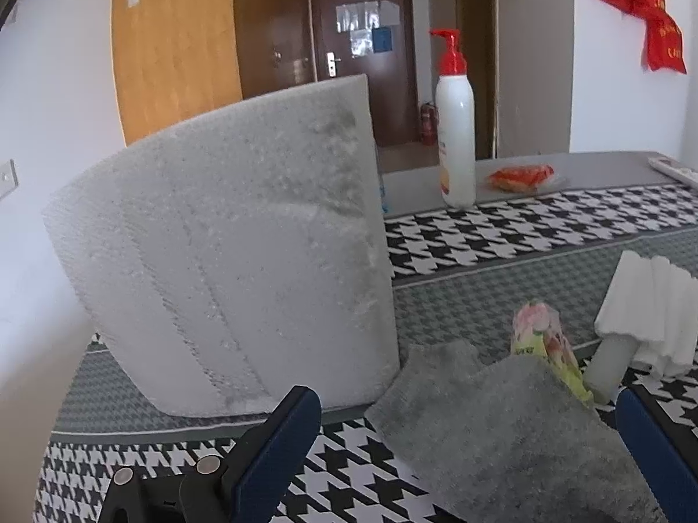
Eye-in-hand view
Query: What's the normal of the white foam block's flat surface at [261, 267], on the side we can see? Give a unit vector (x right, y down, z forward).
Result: (-0.03, 0.51, -0.86)
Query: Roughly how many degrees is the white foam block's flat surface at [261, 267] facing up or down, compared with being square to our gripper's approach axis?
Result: Down by 20°
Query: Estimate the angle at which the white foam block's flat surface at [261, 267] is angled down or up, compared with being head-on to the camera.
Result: Down by 33°
